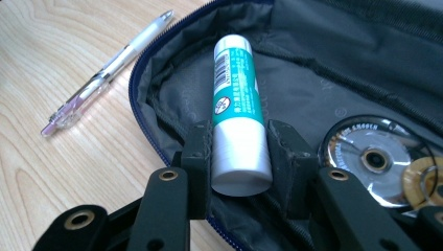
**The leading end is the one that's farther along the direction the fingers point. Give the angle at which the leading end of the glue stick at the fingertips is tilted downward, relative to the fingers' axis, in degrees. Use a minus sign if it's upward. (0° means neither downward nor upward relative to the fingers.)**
-36

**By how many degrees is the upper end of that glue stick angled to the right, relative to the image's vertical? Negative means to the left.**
-5

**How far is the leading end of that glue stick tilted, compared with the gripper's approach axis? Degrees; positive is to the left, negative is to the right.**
2

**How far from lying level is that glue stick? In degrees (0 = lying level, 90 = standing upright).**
8 deg

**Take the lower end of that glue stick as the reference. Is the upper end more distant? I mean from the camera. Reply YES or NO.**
YES

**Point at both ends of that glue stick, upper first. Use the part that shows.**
(230, 34) and (244, 196)

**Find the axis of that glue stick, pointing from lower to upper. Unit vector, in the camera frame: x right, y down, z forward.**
(-0.03, -0.81, 0.58)

